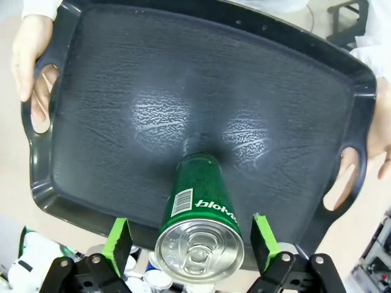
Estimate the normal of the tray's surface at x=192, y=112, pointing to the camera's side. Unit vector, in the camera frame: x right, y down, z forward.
[-0.03, 0.23, -0.97]
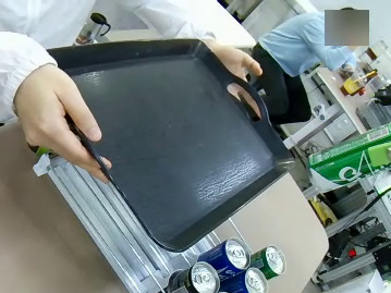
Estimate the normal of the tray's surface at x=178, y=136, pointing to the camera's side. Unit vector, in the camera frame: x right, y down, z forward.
[0.62, -0.53, -0.59]
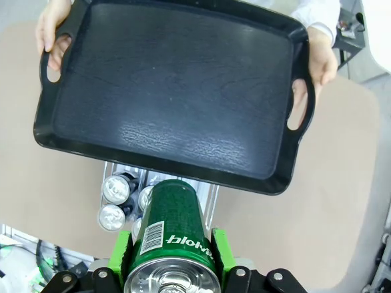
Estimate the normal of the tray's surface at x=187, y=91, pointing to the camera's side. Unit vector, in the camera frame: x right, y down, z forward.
[0.06, -0.01, -1.00]
